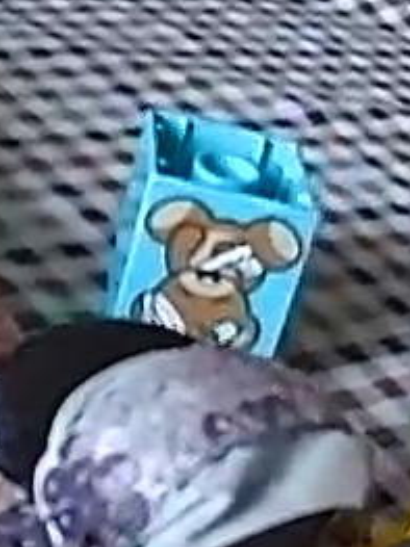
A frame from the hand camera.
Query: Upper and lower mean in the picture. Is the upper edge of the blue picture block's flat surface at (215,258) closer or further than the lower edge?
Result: Closer
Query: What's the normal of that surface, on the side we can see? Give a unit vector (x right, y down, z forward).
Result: [0.03, 0.49, -0.87]
